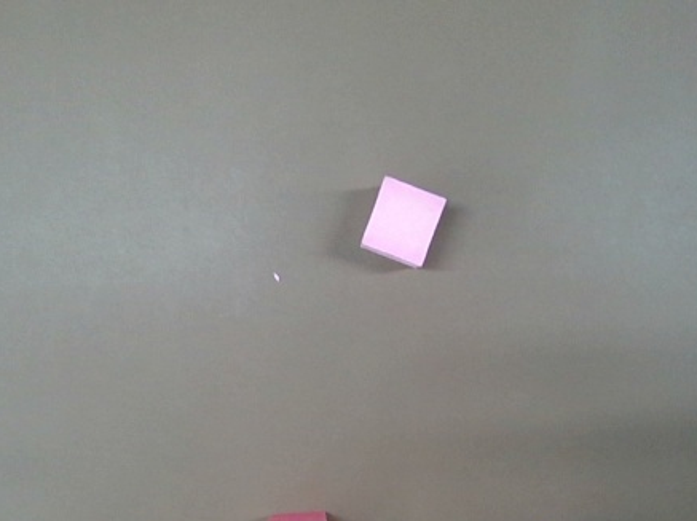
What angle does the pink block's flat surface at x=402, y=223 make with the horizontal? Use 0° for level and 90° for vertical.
1°
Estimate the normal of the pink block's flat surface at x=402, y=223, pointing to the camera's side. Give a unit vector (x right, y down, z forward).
x=0.00, y=-0.02, z=-1.00
